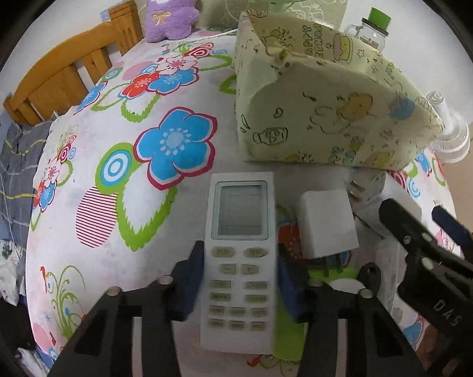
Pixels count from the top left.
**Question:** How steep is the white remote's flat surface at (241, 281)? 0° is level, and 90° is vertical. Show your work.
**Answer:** Normal (right, down, forward): [-0.13, -0.45, -0.89]
Up: [0.04, -0.42, -0.91]
Result: 10°

